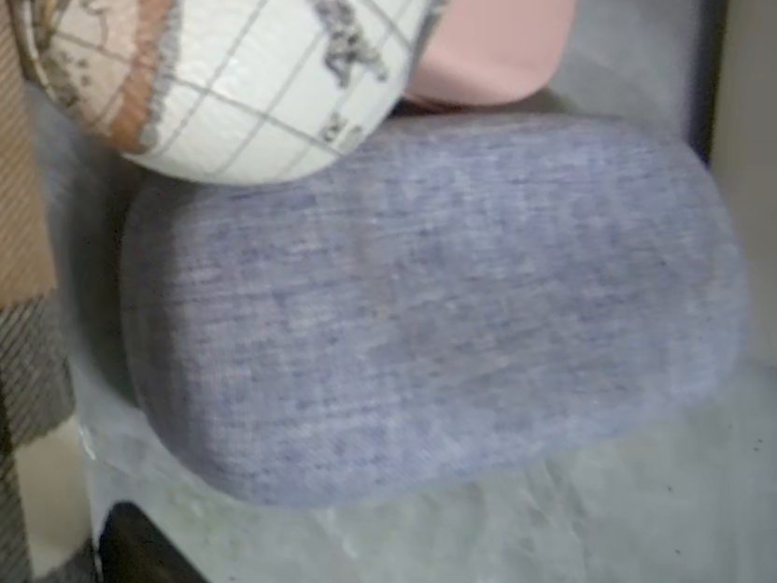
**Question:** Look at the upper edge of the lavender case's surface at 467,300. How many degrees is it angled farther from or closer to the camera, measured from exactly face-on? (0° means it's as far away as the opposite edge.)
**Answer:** 7 degrees farther

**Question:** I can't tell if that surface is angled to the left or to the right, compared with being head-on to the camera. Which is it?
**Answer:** Right

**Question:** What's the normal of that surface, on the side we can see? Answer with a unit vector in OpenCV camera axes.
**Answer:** x=0.83, y=-0.06, z=-0.56

